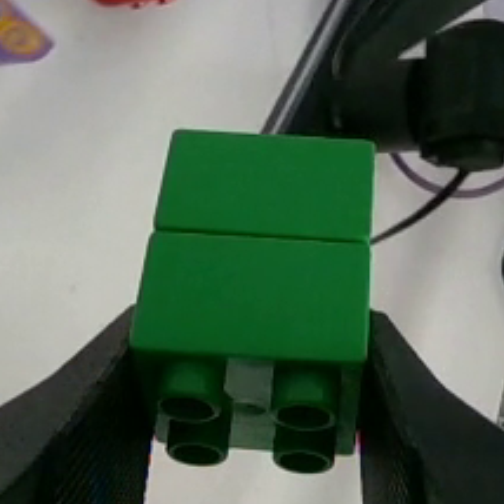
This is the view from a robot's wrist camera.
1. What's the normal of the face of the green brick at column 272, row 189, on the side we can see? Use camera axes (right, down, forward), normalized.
[-0.02, -0.56, -0.83]
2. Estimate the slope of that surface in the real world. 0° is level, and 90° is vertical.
65 degrees
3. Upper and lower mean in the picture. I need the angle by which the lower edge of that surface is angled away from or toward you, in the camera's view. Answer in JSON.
{"direction": "toward", "degrees": 38}
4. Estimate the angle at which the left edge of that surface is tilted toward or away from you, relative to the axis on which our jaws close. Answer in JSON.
{"direction": "toward", "degrees": 1}
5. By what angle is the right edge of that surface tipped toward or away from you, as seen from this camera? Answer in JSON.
{"direction": "none", "degrees": 0}
